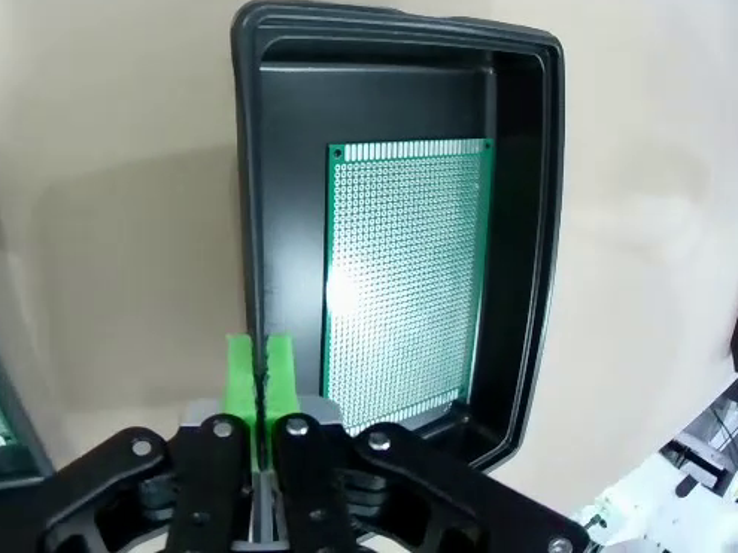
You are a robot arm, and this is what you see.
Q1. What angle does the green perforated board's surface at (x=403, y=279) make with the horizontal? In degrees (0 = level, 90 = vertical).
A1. 1°

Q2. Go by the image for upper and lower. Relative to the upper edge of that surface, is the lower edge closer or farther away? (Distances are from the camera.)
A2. Farther away

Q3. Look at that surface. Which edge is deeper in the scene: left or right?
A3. Right

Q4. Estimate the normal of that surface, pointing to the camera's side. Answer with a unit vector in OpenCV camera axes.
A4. (0.51, 0.35, -0.79)

